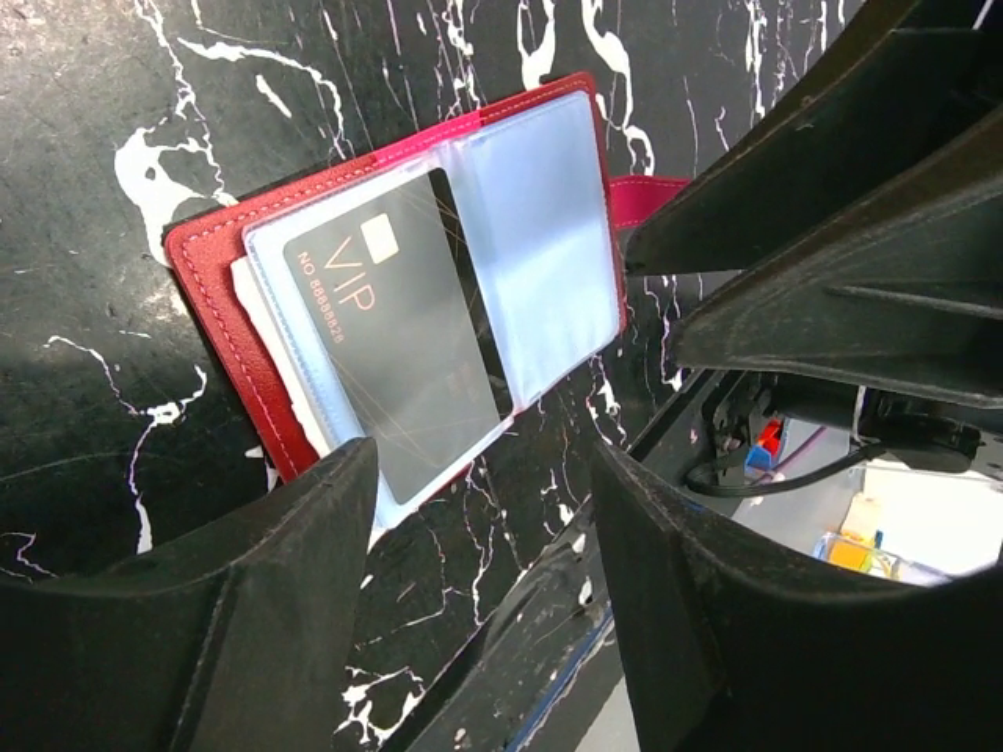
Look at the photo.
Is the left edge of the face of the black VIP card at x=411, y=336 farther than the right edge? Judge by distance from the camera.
no
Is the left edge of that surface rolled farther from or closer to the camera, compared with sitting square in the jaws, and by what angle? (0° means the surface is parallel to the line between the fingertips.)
45° closer to the camera
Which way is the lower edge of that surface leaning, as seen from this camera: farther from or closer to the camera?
farther from the camera
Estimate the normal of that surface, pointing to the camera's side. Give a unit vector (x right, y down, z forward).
(0.72, 0.20, -0.67)
